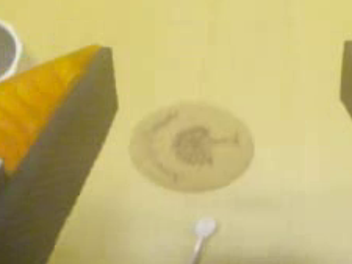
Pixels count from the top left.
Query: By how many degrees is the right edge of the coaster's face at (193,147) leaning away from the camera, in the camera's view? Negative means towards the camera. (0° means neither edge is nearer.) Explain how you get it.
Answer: Normal (right, down, forward): [-0.14, -0.39, -0.91]
Result: -7
